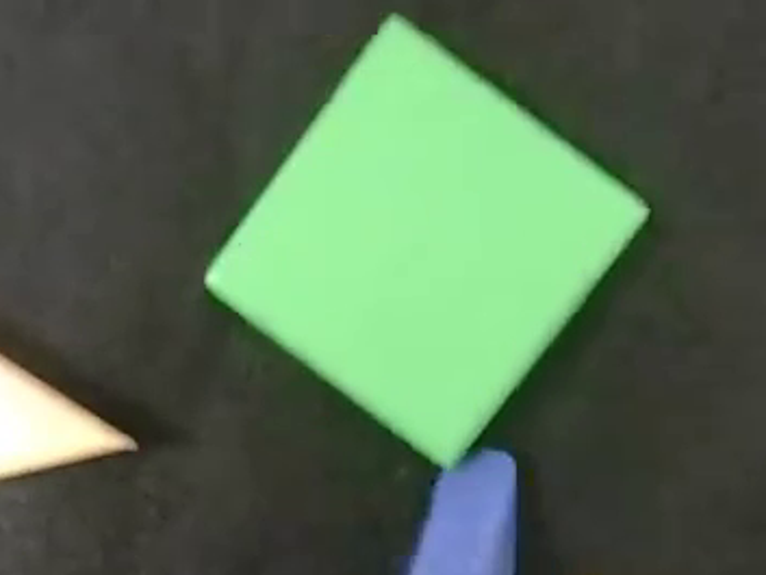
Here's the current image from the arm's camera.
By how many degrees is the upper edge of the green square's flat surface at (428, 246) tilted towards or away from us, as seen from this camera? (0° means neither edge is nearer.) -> away from us by 8°
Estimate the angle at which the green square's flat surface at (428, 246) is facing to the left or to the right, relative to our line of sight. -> to the right by 5°
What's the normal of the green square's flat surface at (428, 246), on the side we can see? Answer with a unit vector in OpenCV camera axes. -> (0.04, -0.10, -0.99)
